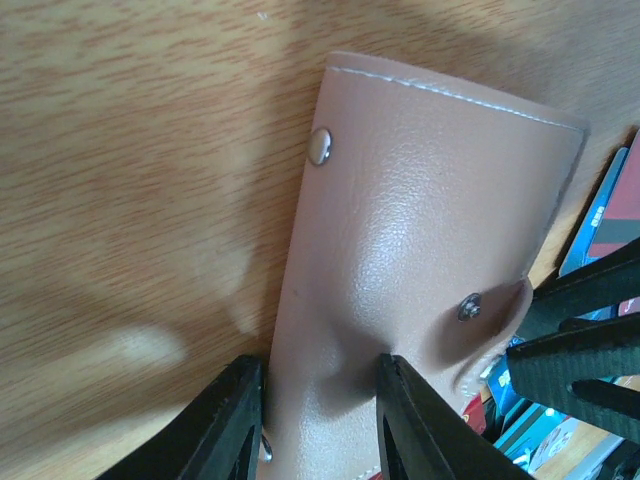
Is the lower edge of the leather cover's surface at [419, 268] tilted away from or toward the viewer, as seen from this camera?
away
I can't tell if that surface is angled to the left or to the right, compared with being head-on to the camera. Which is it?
right
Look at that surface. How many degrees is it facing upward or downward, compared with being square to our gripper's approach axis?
1° down
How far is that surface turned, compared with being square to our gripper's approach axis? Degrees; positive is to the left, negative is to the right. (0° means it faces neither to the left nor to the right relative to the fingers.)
-30
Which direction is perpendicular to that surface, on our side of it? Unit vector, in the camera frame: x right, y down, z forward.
[0.50, 0.41, -0.77]
